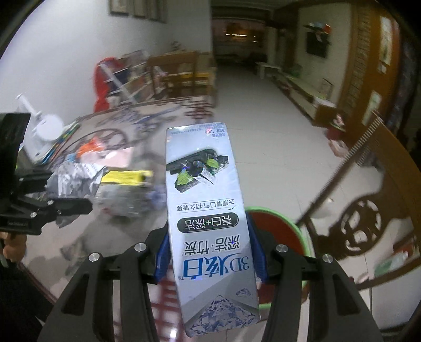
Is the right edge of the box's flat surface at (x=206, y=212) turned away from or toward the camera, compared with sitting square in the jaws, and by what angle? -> away by 2 deg
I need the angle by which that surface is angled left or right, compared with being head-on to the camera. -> 0 deg
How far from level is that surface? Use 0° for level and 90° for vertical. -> 20 deg
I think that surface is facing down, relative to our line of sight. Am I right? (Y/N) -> N
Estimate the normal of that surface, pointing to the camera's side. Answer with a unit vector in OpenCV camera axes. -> x=0.03, y=-0.40, z=-0.92
